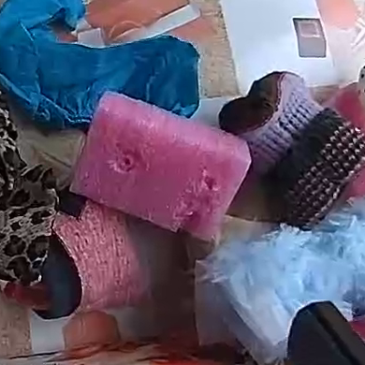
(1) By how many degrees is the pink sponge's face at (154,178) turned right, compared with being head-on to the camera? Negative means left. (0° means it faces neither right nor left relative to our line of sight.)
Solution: -6
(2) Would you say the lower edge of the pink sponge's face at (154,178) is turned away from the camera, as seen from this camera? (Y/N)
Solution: Y
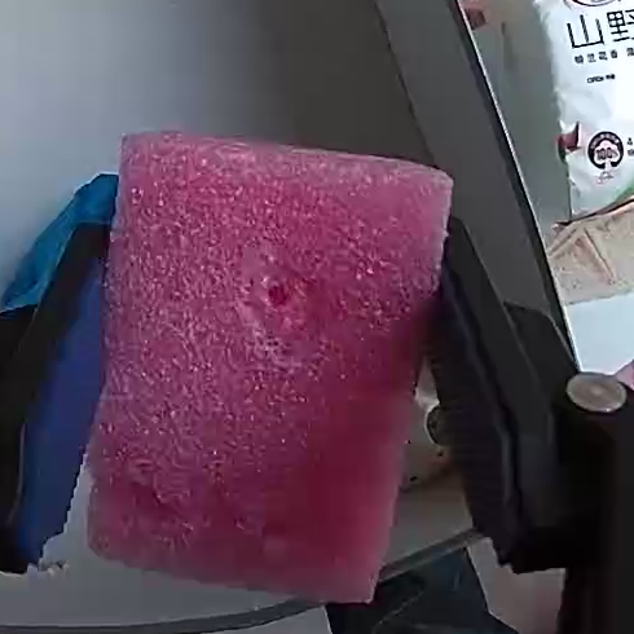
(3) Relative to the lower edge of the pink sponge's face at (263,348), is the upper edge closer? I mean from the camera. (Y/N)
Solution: Y
